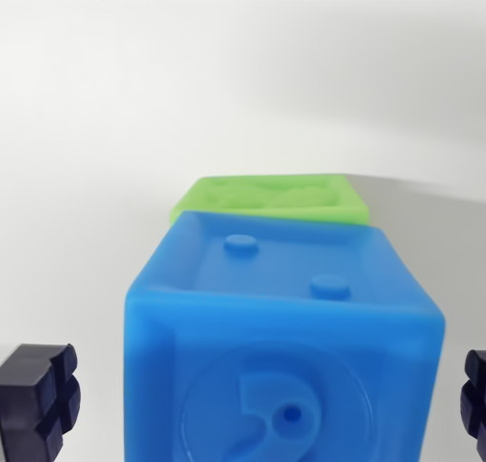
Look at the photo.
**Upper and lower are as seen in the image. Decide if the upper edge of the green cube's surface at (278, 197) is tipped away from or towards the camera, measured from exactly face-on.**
Away from the camera

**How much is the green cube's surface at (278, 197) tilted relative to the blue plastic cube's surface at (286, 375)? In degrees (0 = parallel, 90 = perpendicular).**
87°

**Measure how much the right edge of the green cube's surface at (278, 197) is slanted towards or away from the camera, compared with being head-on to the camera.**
3° towards the camera

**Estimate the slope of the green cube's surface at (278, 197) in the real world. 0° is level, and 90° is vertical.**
88°

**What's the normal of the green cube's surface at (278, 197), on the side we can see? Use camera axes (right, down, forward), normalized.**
[-0.03, -0.95, -0.31]

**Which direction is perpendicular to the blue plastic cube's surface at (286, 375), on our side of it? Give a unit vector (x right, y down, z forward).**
[-0.05, 0.26, -0.96]

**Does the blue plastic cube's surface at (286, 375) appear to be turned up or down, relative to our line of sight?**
Down

